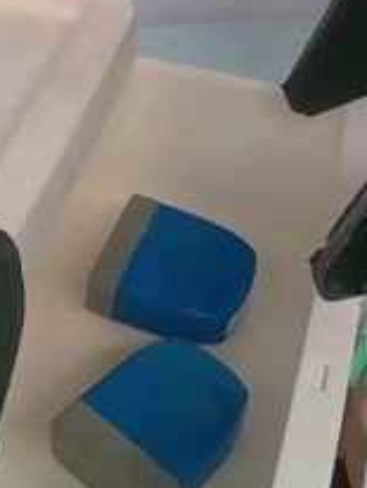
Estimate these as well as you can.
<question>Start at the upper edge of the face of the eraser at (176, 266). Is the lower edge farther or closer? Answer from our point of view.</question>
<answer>Closer.</answer>
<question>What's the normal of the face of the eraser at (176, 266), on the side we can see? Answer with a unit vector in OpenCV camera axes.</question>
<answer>x=0.04, y=-0.58, z=-0.81</answer>
